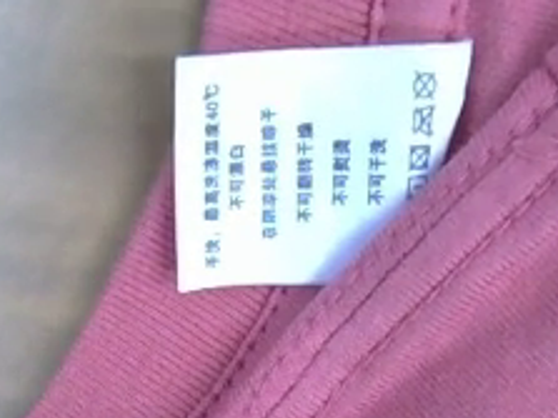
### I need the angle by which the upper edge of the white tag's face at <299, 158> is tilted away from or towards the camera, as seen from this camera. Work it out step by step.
Normal (right, down, forward): (0.17, 0.07, -0.98)
Result: 2 degrees towards the camera

